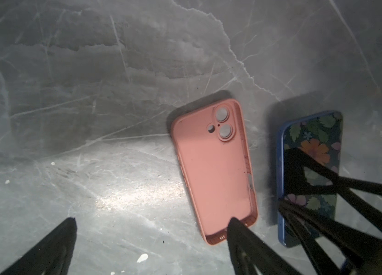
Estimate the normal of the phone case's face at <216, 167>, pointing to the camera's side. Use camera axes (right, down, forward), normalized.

(0.43, 0.18, -0.89)

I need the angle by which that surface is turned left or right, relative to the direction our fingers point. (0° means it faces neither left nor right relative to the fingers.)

11 degrees right

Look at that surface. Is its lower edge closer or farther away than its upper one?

farther away

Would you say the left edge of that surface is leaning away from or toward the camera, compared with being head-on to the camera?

toward the camera

